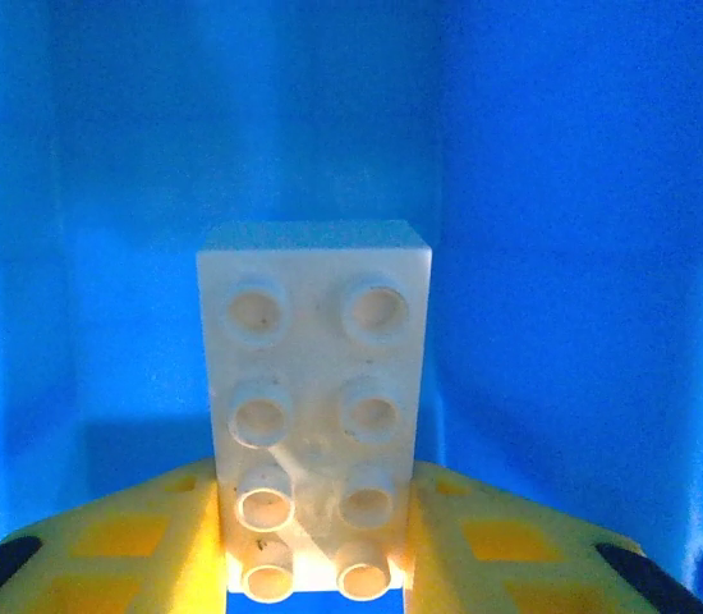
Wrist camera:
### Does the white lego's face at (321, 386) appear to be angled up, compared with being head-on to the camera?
no

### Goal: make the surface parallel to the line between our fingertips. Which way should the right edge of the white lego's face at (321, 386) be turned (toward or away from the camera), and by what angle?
turn it 2 deg toward the camera

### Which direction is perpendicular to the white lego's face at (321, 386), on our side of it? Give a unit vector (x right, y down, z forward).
x=0.10, y=0.31, z=-0.94

